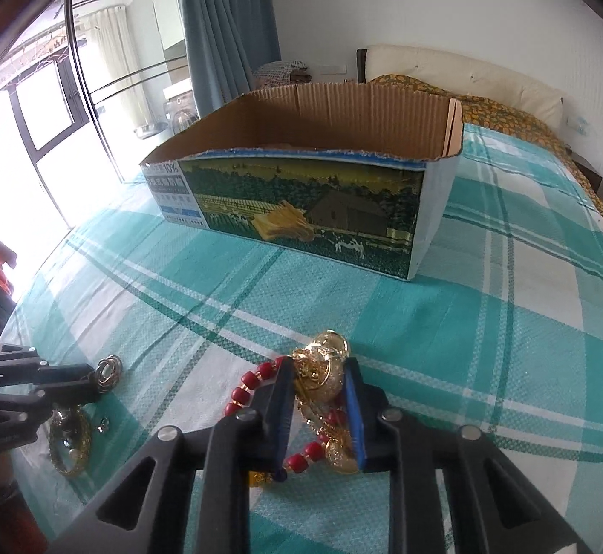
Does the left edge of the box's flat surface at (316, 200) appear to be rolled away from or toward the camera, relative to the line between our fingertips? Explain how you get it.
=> Normal (right, down, forward): [-0.46, 0.73, -0.51]
Line between the fingertips: [1.00, 0.00, -0.06]
Result: away
